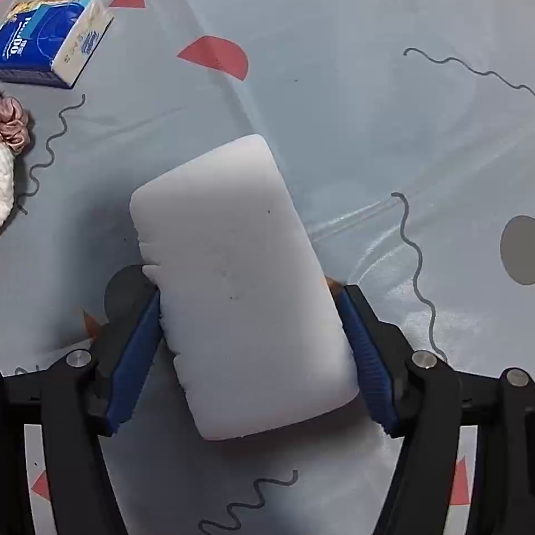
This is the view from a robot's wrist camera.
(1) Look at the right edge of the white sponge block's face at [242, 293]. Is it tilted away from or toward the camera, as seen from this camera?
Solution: toward the camera
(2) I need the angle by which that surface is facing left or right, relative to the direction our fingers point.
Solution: left by 13°
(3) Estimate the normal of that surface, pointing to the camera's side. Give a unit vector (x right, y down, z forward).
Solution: [-0.14, -0.07, -0.99]
